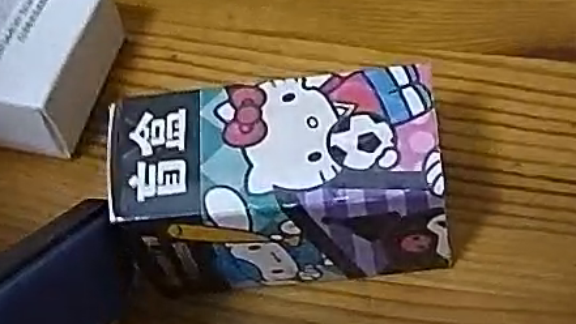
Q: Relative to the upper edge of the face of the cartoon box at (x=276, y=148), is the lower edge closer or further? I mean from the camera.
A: Closer.
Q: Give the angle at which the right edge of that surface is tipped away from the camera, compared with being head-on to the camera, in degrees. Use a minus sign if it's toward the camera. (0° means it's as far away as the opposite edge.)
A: -13
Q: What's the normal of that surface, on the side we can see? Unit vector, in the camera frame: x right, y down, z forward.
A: (-0.19, -0.50, -0.85)
